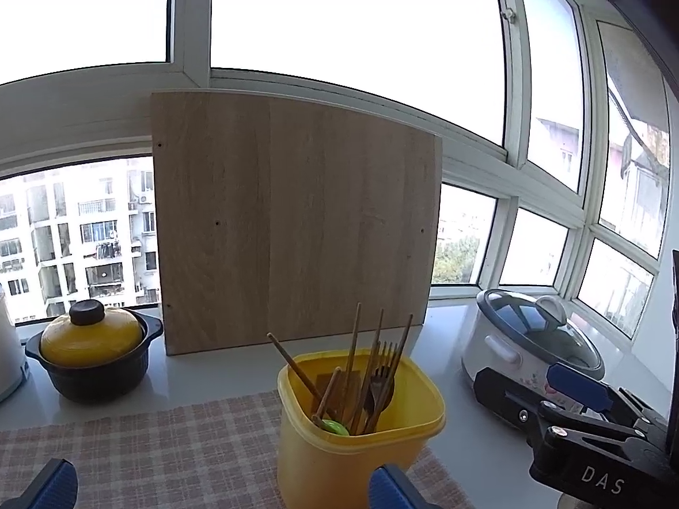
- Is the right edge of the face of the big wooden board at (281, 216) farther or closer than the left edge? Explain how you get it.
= Normal (right, down, forward): x=0.54, y=0.19, z=-0.82
Result: Farther
